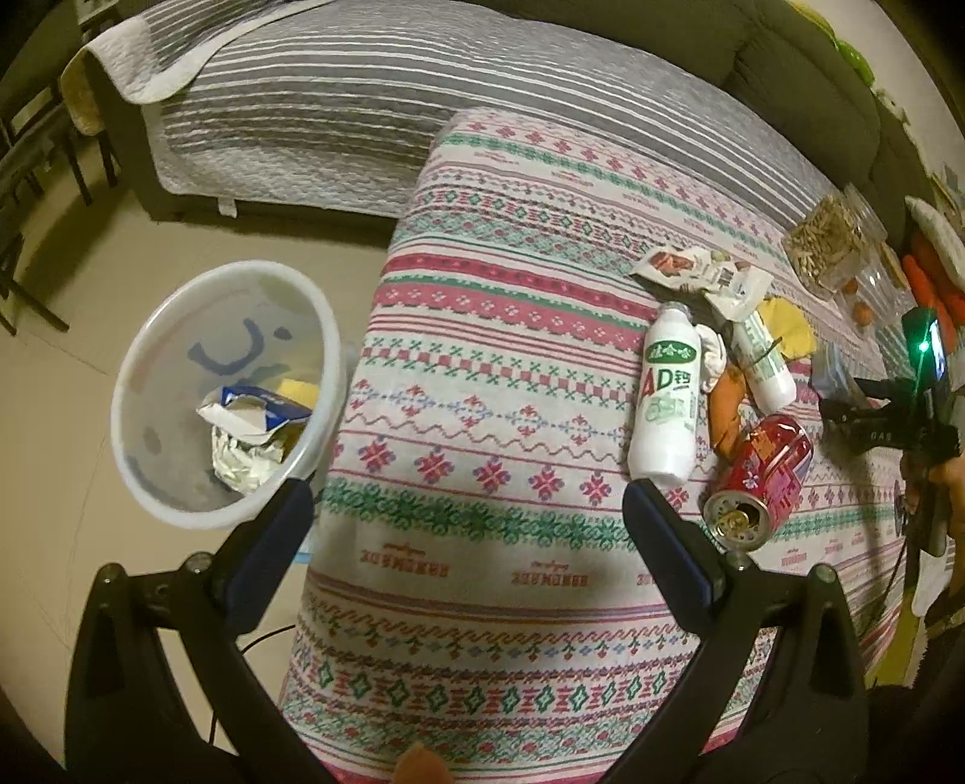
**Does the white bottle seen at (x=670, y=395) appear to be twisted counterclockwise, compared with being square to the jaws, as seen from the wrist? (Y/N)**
N

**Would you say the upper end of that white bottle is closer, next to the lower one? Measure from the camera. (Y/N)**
N

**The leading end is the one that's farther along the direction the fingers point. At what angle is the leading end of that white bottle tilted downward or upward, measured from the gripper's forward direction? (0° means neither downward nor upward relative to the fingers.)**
48 degrees up

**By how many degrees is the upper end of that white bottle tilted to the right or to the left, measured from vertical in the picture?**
6 degrees right

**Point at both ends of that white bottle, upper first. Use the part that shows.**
(x=675, y=302) and (x=657, y=486)

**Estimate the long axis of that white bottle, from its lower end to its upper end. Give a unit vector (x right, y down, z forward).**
[0.33, -0.85, 0.41]

